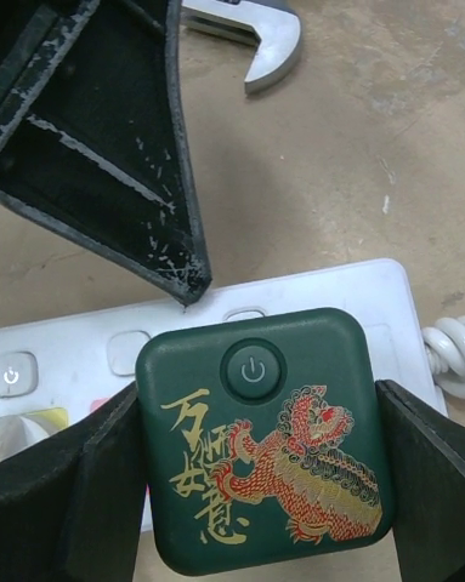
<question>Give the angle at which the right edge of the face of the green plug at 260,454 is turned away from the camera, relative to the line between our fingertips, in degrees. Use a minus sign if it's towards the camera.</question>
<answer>1</answer>
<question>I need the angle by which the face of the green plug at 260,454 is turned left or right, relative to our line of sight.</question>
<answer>0°</answer>
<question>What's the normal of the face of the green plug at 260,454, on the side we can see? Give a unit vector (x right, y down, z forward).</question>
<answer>[-0.06, -0.17, -0.98]</answer>
